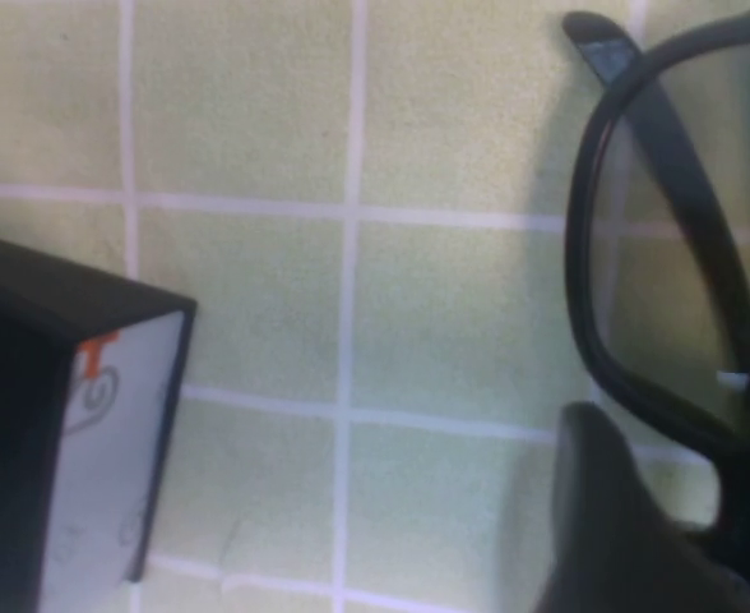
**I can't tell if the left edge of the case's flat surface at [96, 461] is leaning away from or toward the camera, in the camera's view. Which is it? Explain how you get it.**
Normal (right, down, forward): [0.90, 0.33, -0.28]
Result: toward

